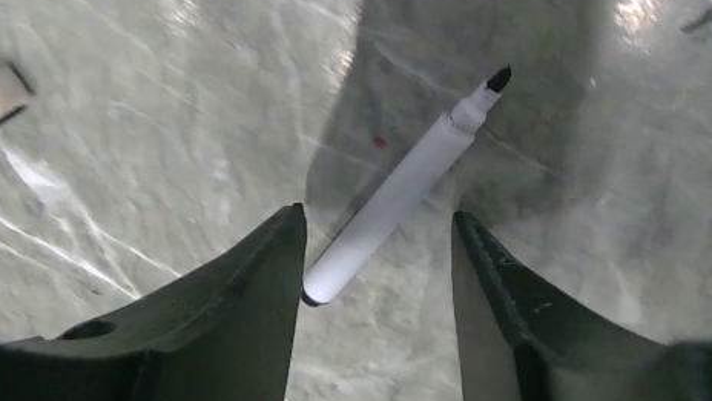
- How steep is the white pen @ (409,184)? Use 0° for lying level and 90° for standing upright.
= 2 degrees
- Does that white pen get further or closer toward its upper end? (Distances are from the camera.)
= Closer
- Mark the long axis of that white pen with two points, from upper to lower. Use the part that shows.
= (508,66) and (308,303)
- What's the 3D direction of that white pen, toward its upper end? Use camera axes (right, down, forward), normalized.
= x=0.49, y=-0.62, z=-0.61
